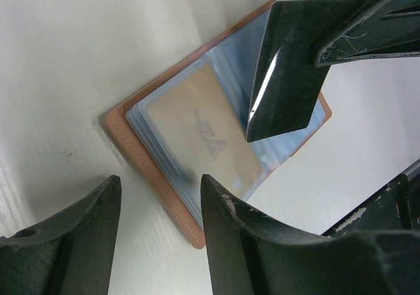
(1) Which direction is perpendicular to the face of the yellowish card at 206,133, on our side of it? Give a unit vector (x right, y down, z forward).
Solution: (0.58, 0.01, -0.81)
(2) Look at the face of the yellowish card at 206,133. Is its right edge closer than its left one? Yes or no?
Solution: No
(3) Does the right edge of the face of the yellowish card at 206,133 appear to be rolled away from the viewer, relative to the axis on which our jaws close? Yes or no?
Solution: Yes
